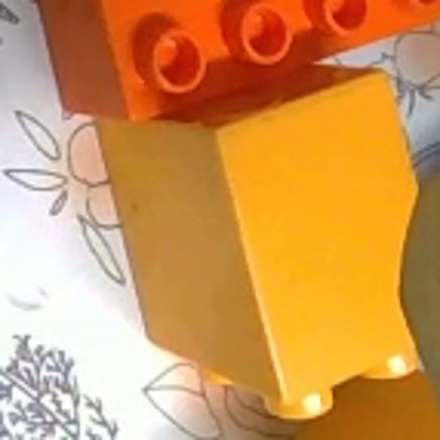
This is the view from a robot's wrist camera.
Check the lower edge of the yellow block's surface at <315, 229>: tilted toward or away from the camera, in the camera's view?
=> away
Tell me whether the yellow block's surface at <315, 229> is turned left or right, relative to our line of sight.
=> right
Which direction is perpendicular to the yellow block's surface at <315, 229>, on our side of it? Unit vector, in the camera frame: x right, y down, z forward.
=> [0.58, 0.14, -0.80]
